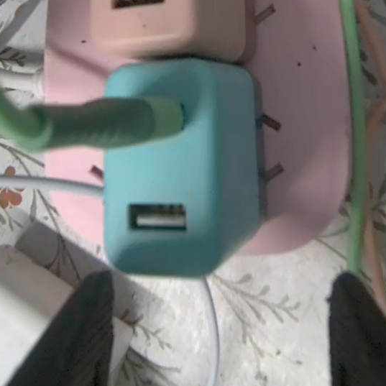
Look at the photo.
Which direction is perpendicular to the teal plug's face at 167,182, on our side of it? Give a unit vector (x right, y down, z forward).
(-0.31, 0.17, -0.94)
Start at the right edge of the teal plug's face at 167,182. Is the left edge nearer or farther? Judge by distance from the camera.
Farther.
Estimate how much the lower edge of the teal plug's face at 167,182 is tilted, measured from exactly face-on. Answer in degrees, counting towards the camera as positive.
-9
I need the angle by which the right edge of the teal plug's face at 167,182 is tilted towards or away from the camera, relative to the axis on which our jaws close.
Towards by 15°.
